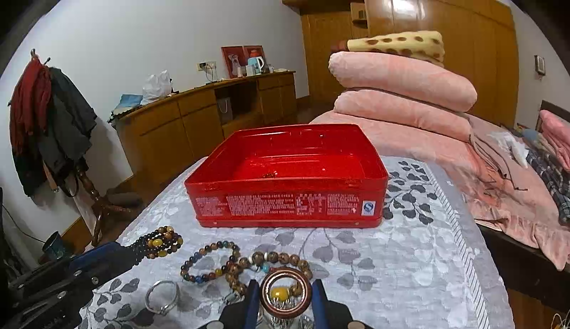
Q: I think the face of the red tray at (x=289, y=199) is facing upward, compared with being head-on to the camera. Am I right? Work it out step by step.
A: Normal (right, down, forward): (-0.13, 0.41, -0.90)
Result: No.
